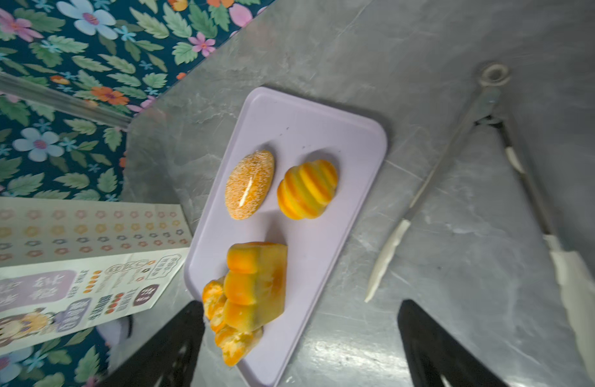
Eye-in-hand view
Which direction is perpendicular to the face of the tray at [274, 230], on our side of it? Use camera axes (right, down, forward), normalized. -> [-0.55, -0.11, -0.83]
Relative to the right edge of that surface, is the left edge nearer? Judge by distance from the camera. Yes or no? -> no
